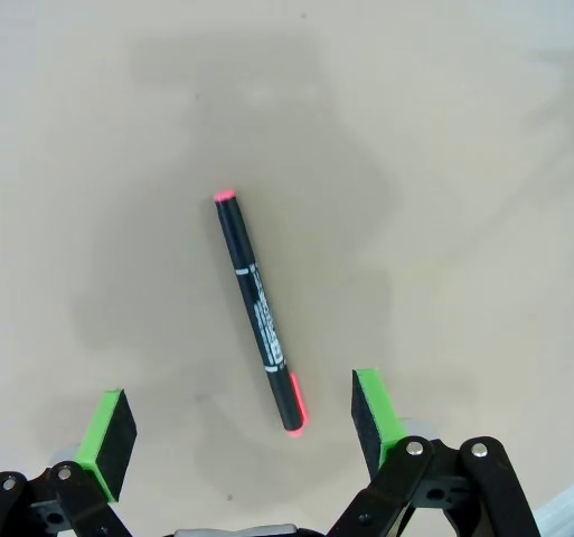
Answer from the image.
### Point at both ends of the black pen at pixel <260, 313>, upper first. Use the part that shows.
<221, 192> and <298, 433>

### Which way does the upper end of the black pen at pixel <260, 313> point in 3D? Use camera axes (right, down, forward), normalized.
x=-0.26, y=-0.90, z=-0.35

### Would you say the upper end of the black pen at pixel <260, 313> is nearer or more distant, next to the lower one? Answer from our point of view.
Nearer

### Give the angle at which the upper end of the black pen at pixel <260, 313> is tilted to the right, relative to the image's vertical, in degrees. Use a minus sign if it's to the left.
-18

